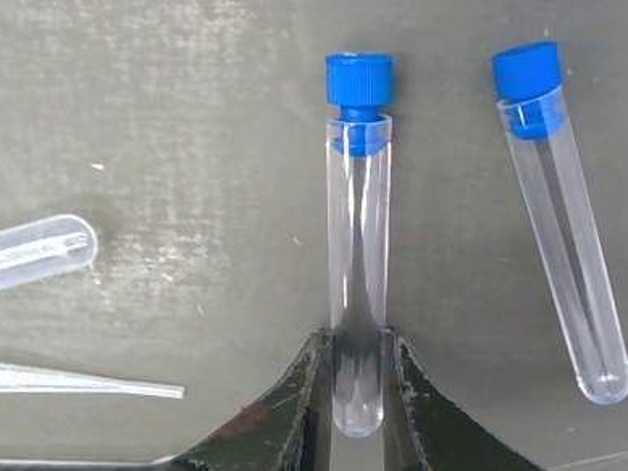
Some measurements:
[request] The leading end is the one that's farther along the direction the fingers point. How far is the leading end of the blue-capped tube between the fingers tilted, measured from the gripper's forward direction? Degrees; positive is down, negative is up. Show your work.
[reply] Ends: upper column 361, row 53; lower column 357, row 436
Axis, lower to upper (right, down, forward): [-0.02, -0.93, -0.38]
Fingers: [0.06, -0.74, 0.67]
Result: -65
